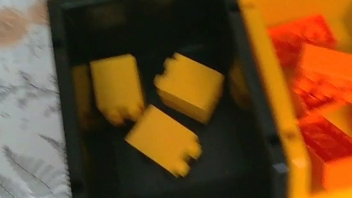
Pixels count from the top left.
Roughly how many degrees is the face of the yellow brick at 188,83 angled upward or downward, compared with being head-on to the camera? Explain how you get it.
Normal (right, down, forward): (-0.10, -0.37, -0.92)
Result: Upward by 24 deg.
